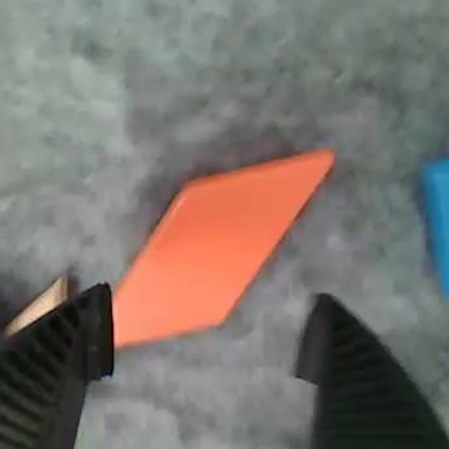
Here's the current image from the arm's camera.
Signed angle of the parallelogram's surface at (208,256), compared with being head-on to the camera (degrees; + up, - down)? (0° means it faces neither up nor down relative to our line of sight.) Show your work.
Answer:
Normal (right, down, forward): (0.12, 0.37, -0.92)
Result: -25
